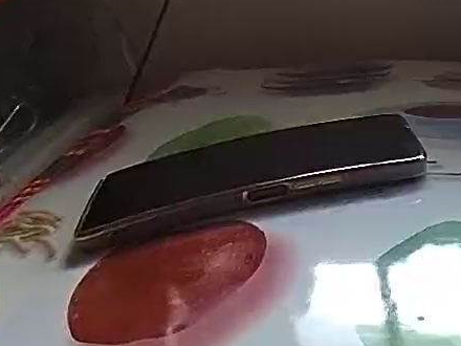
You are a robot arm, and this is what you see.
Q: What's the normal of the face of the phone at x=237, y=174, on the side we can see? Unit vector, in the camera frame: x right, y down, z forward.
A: [-0.20, -0.89, -0.40]
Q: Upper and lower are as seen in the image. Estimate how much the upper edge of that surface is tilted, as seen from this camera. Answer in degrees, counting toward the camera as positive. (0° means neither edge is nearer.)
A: -65
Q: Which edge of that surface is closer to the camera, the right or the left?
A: the right edge
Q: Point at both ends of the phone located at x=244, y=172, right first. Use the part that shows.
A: x=424, y=141 and x=70, y=224
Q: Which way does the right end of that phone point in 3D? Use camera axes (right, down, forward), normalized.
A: [0.98, -0.19, -0.07]
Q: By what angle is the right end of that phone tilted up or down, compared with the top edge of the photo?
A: up by 13 degrees
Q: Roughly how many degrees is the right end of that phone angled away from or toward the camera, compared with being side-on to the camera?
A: toward the camera by 3 degrees
